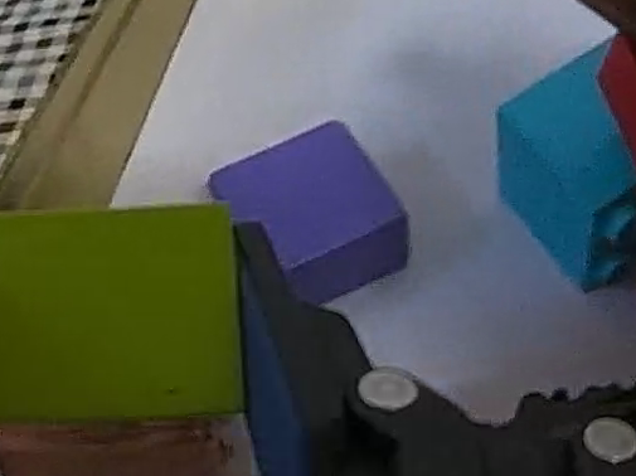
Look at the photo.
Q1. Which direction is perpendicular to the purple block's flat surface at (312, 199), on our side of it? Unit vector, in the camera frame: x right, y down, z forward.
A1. x=-0.10, y=-0.57, z=-0.82

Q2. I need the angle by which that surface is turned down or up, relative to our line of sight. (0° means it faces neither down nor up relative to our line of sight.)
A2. Up by 37 degrees.

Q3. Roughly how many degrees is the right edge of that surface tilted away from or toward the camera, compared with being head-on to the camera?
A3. Toward the camera by 8 degrees.

